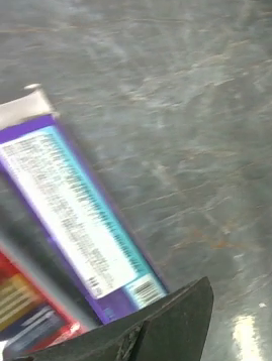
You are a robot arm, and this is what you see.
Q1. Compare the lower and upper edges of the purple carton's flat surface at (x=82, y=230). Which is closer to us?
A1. The lower edge

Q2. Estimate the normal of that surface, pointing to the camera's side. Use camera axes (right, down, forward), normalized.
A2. (0.05, -0.28, -0.96)

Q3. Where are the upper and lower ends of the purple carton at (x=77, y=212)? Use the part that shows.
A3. (x=4, y=95) and (x=137, y=310)

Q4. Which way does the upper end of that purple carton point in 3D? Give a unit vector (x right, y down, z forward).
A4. (-0.45, -0.86, 0.23)

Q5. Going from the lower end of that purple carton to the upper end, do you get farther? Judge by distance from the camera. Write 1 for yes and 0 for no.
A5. 1

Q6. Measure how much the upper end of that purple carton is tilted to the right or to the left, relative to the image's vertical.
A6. 32° to the left

